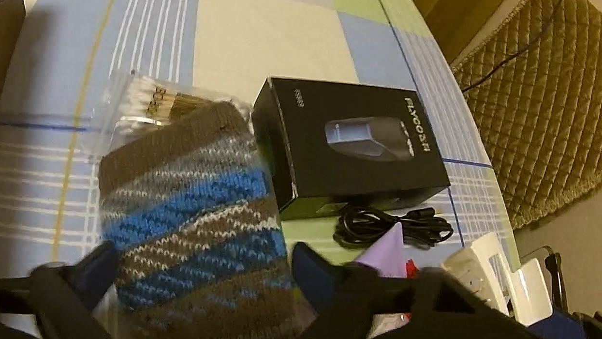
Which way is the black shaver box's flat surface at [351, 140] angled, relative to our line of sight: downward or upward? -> up
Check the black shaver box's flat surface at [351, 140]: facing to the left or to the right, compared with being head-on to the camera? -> right
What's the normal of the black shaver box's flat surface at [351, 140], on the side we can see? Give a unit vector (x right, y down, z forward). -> [0.41, -0.39, -0.82]
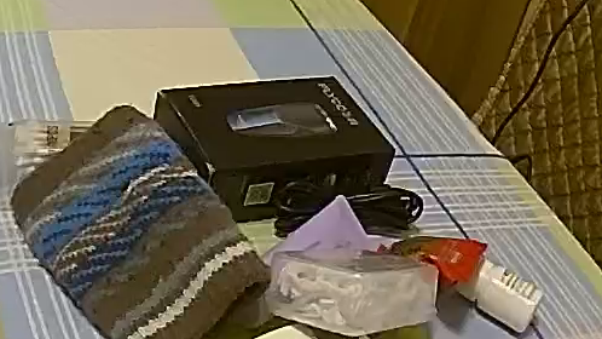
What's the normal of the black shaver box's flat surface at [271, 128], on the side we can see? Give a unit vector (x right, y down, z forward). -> [0.28, -0.75, -0.60]
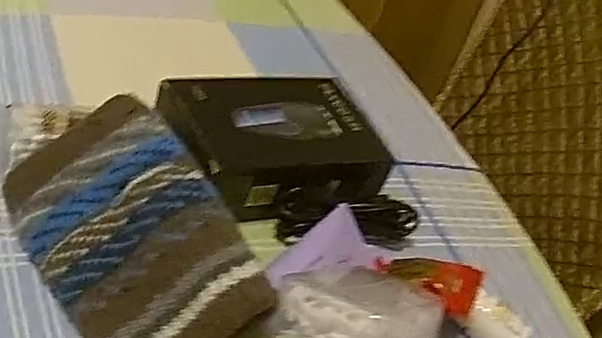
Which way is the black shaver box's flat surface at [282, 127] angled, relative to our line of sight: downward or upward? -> up
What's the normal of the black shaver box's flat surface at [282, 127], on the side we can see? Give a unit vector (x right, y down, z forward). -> [0.38, -0.70, -0.61]
